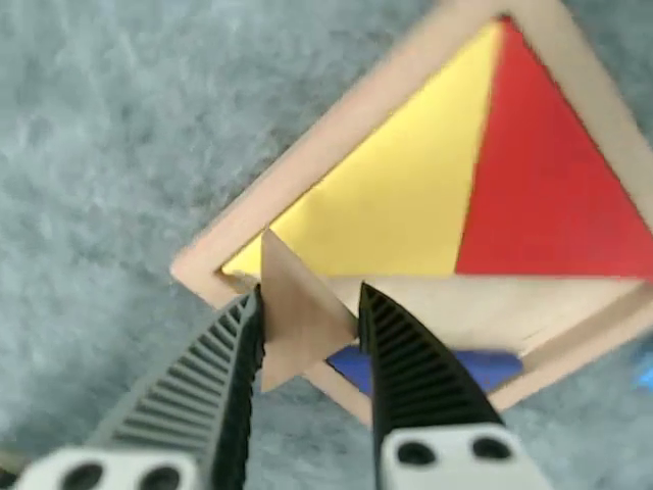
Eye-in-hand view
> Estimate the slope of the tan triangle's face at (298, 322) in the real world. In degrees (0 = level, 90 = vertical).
9°
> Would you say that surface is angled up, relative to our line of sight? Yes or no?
no
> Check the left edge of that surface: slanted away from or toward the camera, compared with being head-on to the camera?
away
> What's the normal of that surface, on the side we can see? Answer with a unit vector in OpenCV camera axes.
[-0.13, 0.29, -0.95]
